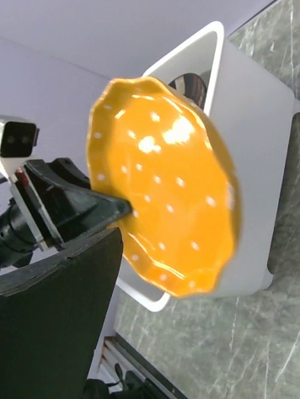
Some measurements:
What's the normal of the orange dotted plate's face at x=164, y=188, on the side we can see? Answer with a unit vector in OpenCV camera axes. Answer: (-0.77, 0.28, -0.57)
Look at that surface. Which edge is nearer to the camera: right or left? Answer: Right
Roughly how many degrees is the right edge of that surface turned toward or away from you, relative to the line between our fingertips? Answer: 38 deg toward
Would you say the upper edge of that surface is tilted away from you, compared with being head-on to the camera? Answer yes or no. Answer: No
